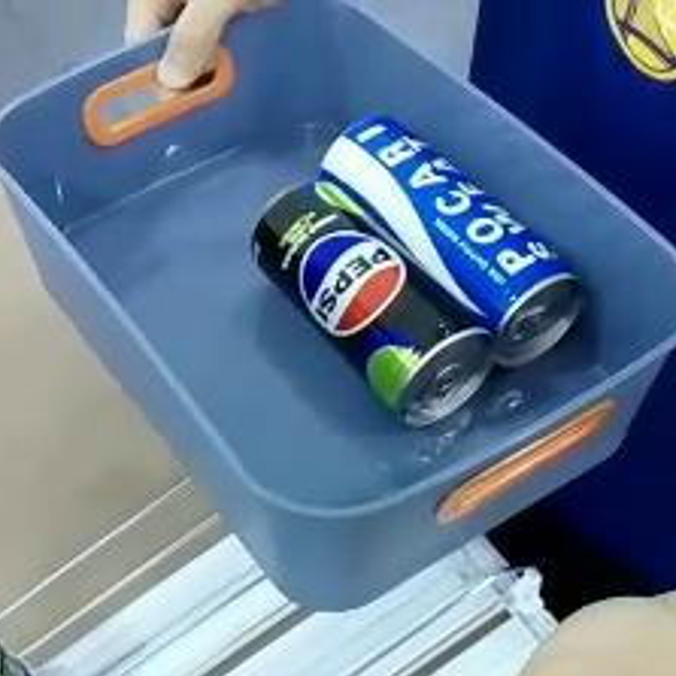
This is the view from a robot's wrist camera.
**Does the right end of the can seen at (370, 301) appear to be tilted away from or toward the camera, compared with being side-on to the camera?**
toward

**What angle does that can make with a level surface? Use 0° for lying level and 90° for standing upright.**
4 degrees

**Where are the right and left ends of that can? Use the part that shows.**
(471, 396) and (267, 208)

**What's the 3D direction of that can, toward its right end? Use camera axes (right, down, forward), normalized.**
(0.64, 0.63, -0.44)

